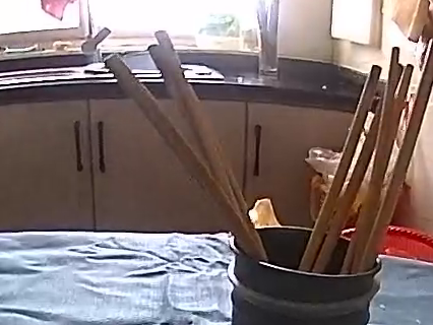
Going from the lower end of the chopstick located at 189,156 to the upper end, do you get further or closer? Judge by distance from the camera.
Closer
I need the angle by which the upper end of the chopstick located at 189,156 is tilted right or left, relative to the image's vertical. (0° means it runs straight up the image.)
38 deg left
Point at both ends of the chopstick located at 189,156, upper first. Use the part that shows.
106,57 and 265,260
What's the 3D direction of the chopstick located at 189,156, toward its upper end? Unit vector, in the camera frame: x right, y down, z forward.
x=-0.55, y=-0.78, z=-0.28
